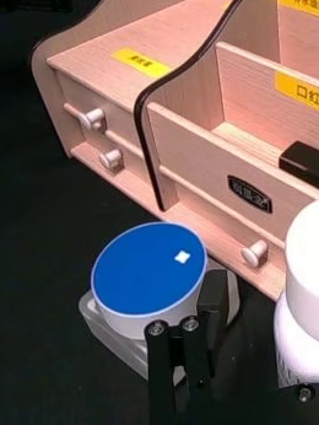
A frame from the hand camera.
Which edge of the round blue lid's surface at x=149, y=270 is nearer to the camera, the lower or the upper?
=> The lower edge.
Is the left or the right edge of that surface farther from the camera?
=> The left edge.
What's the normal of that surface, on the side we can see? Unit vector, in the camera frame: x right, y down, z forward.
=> (-0.23, -0.68, -0.70)
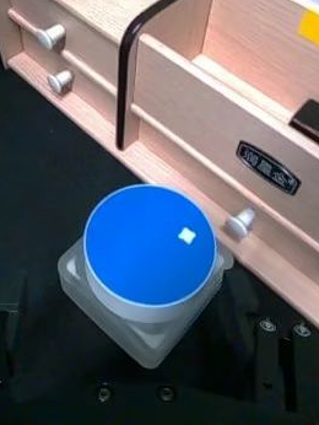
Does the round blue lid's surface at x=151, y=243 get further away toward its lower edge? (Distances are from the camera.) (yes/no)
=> No.
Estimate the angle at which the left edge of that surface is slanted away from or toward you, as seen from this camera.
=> Toward me by 3°.
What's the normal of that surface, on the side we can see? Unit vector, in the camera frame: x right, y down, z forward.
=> (0.06, -0.49, -0.87)
